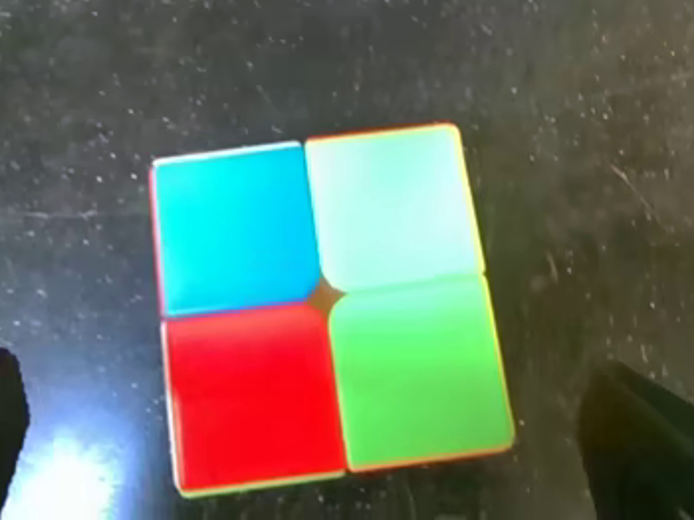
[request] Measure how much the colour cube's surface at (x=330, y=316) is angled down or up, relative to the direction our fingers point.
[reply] Up by 41°.
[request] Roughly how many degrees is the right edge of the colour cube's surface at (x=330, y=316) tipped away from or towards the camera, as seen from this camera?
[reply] Away from the camera by 2°.
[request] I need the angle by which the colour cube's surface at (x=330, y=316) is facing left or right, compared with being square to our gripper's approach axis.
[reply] Left by 1°.
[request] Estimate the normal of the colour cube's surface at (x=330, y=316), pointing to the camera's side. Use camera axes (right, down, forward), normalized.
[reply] [0.06, -0.08, -1.00]
